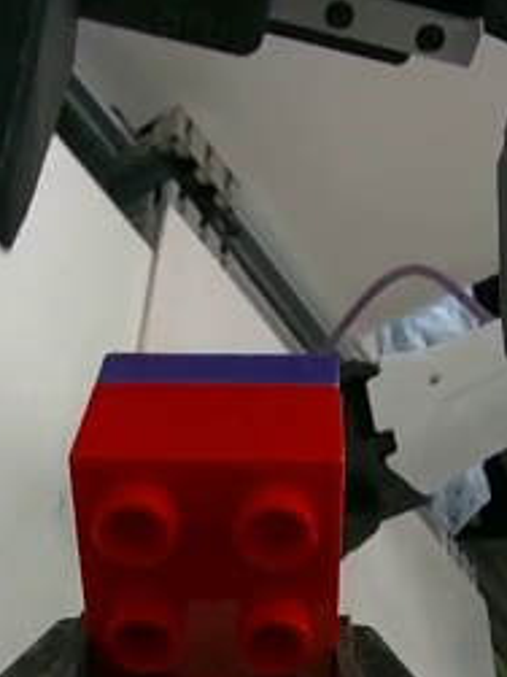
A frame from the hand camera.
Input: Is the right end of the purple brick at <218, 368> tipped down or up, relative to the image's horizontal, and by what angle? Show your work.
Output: Ends: right <338, 369>; left <98, 367>
Result: 0°
